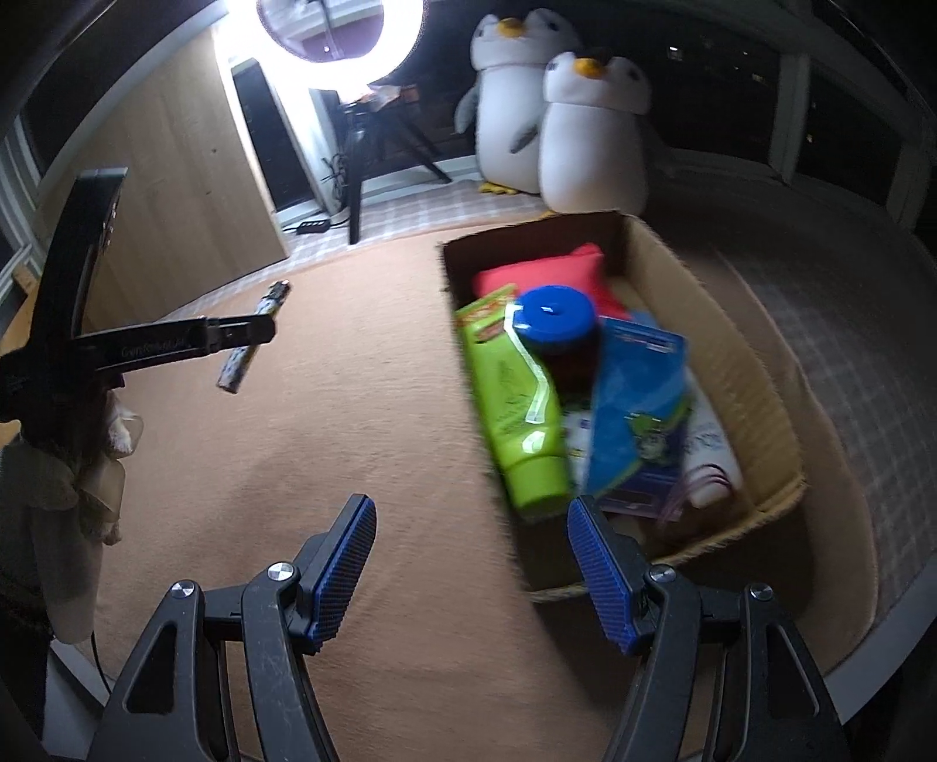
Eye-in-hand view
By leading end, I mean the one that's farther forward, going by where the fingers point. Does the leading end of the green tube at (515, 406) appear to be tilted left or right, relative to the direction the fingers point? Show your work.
Ends: upper (474, 296); lower (553, 517)
Axis, lower to upper (right, down, forward): [-0.18, -0.70, 0.70]
Fingers: [0.00, -0.19, 0.98]
Result: left
